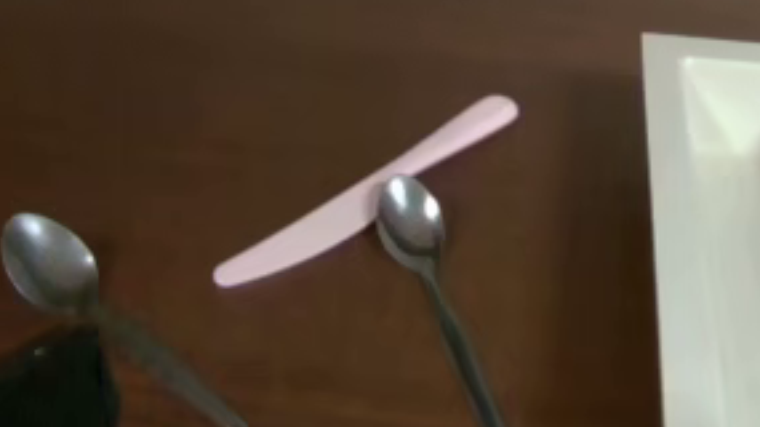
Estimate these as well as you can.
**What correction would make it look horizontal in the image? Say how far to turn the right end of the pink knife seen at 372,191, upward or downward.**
Turn it down by 34 degrees

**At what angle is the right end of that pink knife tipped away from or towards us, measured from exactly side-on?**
Away by 33 degrees

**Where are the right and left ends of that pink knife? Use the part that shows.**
510,96 and 223,293

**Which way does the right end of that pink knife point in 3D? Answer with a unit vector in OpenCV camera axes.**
x=0.70, y=-0.49, z=0.52

